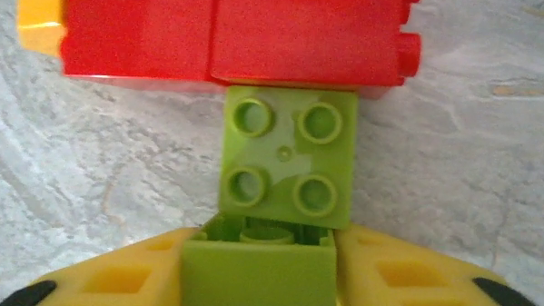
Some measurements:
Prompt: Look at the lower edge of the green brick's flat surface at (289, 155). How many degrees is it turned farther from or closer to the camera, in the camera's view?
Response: 3 degrees farther

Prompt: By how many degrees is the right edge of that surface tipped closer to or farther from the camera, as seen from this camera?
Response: 8 degrees closer

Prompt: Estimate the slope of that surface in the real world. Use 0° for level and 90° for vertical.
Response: 1 degree

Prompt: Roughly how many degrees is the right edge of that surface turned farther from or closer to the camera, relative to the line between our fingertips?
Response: 12 degrees closer

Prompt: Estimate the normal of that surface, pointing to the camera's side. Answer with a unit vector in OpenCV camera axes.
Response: x=-0.18, y=0.04, z=-0.98

